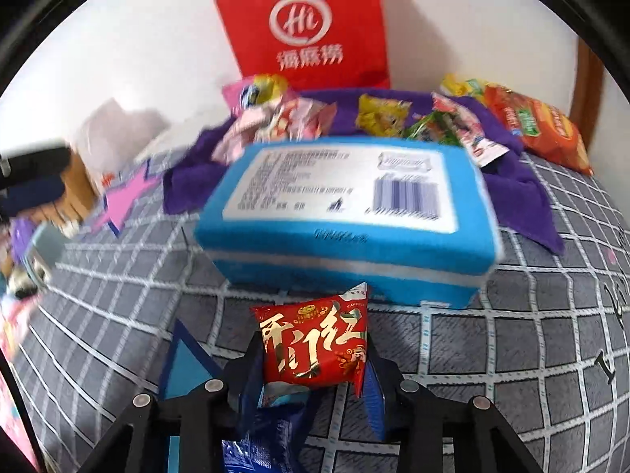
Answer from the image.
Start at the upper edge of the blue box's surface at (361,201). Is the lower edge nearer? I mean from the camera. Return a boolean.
true
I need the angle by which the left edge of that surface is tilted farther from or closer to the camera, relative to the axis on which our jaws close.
11° farther
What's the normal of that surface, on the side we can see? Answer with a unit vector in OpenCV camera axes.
[-0.18, -0.60, -0.78]
